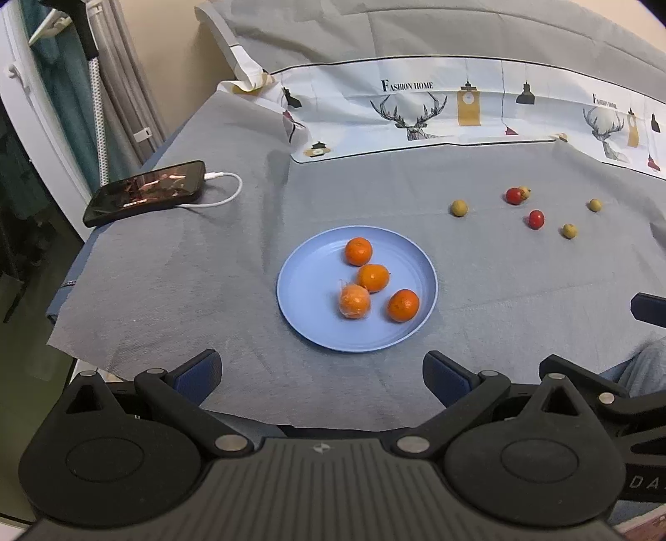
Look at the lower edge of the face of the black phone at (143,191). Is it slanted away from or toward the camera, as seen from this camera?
toward the camera

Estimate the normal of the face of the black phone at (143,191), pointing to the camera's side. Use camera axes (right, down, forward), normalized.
x=0.03, y=-0.63, z=-0.77

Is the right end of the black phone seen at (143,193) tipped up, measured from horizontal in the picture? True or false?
true

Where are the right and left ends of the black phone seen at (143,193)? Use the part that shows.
(207,178) and (81,212)

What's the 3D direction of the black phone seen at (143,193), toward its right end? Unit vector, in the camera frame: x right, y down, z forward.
x=0.97, y=-0.17, z=0.19

